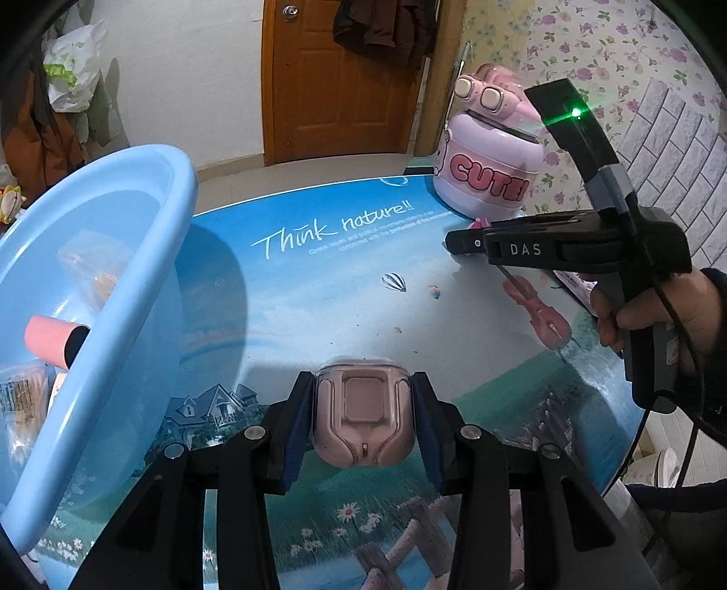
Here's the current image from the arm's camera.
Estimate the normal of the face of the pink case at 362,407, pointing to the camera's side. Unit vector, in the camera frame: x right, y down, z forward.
[0.07, -0.59, -0.81]
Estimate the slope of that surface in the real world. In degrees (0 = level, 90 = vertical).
5°
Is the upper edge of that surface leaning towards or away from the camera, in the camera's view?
away from the camera
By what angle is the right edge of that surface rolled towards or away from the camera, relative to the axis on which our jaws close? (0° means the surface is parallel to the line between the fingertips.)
3° away from the camera
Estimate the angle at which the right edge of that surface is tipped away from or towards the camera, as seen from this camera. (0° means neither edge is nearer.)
4° away from the camera
